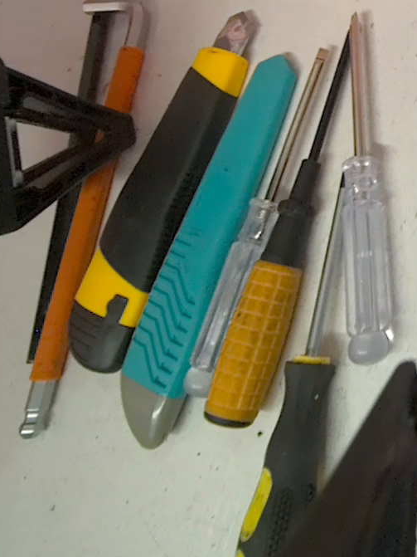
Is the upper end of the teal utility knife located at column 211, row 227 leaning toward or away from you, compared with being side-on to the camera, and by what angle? 2 deg toward.
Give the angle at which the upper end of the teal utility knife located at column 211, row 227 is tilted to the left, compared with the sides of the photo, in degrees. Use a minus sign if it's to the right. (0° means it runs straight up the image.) -23
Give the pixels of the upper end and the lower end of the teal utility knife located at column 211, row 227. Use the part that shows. column 283, row 56 and column 120, row 443
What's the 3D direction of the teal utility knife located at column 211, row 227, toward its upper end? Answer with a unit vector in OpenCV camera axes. x=0.32, y=-0.94, z=-0.09
